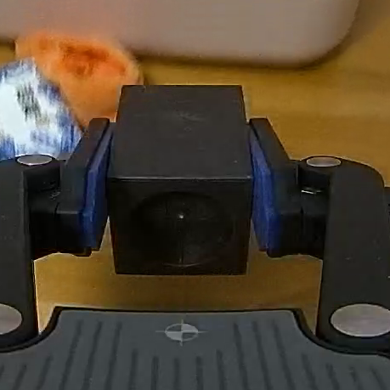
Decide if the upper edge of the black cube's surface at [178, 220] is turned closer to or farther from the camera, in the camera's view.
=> closer
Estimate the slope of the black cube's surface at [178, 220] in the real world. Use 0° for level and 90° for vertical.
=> 73°
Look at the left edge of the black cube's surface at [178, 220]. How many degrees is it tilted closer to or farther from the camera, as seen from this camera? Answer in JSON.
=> {"direction": "farther", "degrees": 2}
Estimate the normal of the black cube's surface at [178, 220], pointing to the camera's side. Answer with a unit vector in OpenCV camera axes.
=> x=-0.01, y=0.64, z=-0.77
